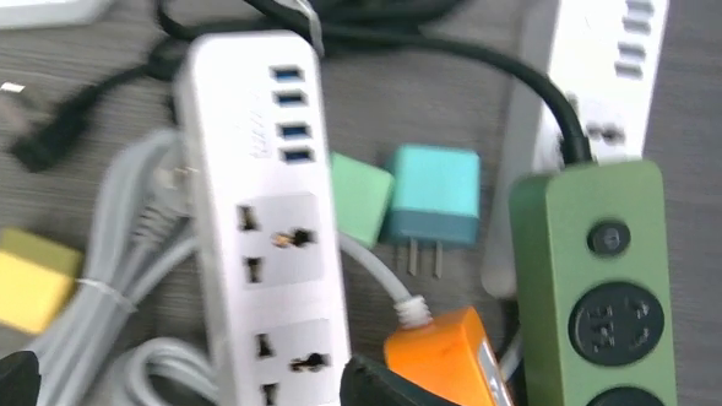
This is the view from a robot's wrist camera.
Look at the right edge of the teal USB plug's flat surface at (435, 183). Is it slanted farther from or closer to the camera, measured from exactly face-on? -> farther from the camera
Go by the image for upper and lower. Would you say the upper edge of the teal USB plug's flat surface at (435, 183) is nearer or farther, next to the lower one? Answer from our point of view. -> farther
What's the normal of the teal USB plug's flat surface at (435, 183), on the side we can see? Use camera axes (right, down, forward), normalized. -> [0.31, -0.29, -0.91]
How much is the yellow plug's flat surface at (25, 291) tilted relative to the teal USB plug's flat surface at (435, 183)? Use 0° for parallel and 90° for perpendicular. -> 10°
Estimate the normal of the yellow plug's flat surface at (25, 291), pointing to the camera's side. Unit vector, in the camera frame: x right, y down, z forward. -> [0.22, -0.16, -0.96]
